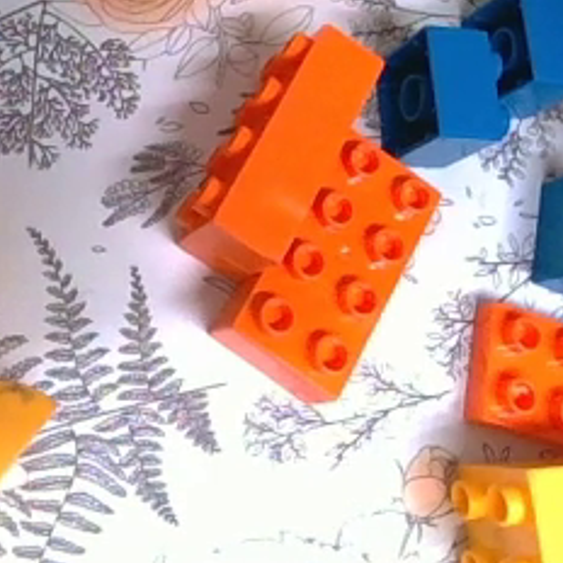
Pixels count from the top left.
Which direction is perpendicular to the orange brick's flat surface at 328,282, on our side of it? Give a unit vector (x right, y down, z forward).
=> (0.38, -0.13, -0.91)
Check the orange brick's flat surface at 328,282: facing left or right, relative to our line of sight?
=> Right
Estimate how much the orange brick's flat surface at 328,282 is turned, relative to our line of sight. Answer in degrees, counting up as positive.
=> 9
